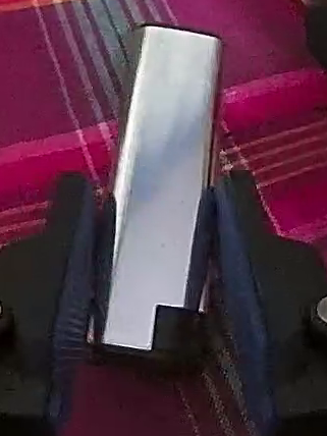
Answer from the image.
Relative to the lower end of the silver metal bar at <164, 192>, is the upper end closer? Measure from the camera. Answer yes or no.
No
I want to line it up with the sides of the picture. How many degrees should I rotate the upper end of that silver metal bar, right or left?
Turn it 5 deg left
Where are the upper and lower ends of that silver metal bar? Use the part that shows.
<177, 27> and <149, 357>
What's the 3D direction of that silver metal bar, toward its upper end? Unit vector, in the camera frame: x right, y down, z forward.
x=0.08, y=-0.94, z=0.33
